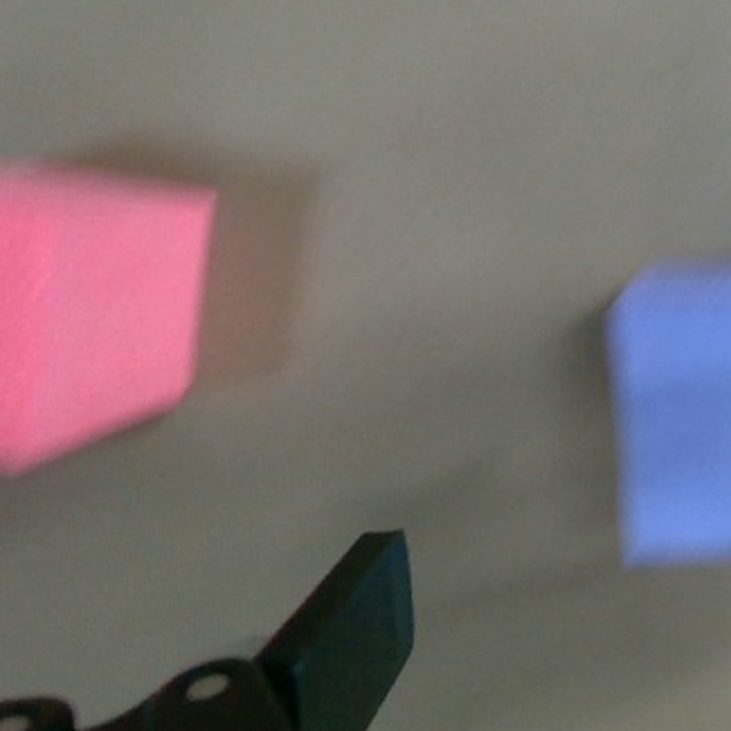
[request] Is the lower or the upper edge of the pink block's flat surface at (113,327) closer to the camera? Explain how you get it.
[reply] Normal (right, down, forward): [0.92, 0.19, -0.36]
Result: the upper edge
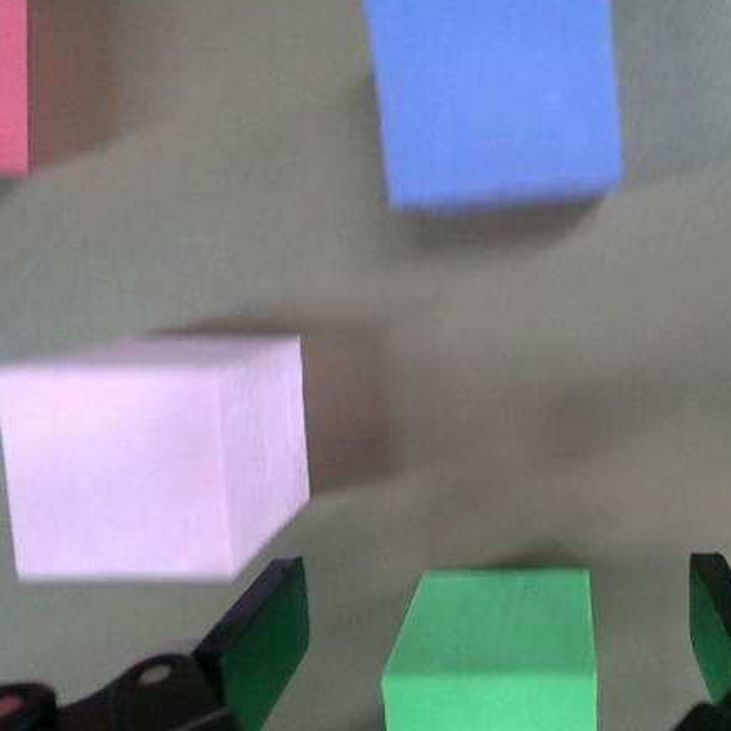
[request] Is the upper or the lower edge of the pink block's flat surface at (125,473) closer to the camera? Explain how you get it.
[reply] Normal (right, down, forward): [-0.27, 0.19, -0.95]
Result: the upper edge
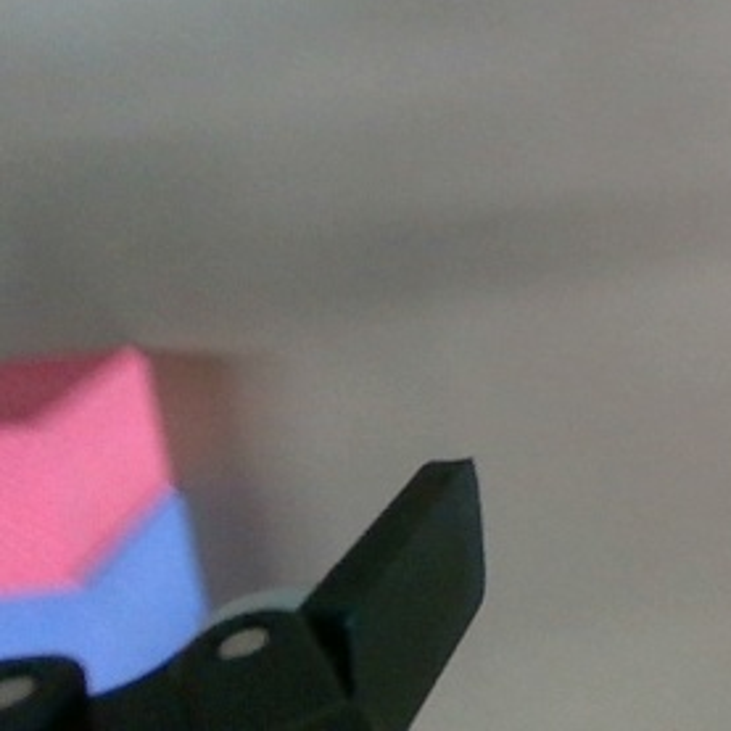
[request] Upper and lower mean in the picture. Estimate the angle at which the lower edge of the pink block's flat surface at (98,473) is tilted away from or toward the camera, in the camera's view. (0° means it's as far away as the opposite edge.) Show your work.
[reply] Normal (right, down, forward): [0.93, -0.08, -0.35]
Result: toward the camera by 5 degrees
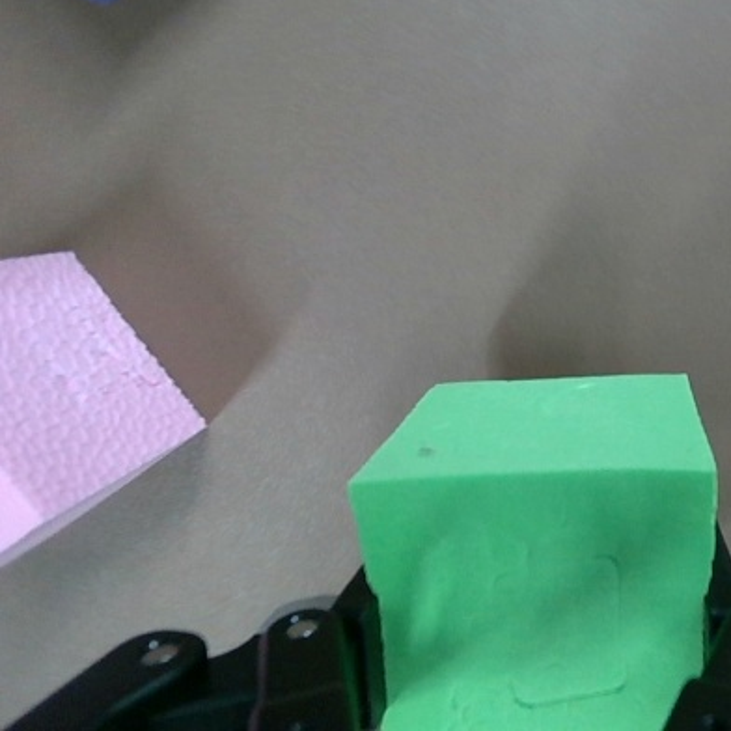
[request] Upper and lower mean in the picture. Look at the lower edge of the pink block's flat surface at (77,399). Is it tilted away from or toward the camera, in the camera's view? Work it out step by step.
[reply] Normal (right, down, forward): [0.73, -0.52, -0.44]
Result: toward the camera
